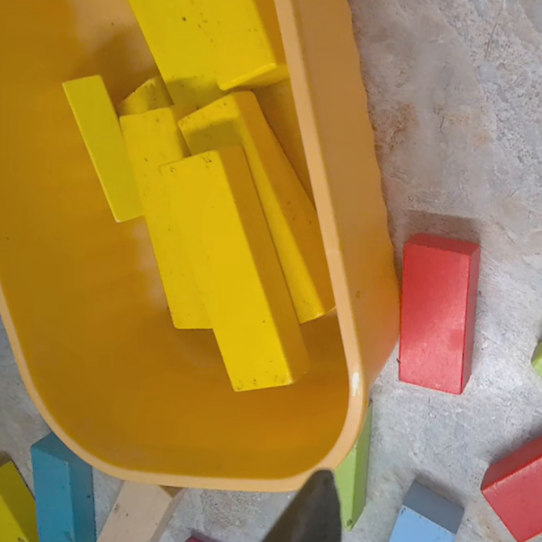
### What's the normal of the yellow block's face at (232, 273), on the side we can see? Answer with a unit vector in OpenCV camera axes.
[-0.55, 0.34, -0.76]

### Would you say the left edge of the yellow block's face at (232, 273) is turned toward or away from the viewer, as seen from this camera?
away

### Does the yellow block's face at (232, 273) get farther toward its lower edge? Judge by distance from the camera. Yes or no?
yes

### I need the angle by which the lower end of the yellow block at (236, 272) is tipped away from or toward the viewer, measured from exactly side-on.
away by 10°

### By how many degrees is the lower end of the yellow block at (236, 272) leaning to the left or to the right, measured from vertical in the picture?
right by 17°

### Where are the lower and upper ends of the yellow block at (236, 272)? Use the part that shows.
(273, 391) and (199, 154)

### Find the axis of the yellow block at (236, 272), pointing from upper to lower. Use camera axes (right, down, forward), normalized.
[0.31, 0.93, 0.19]

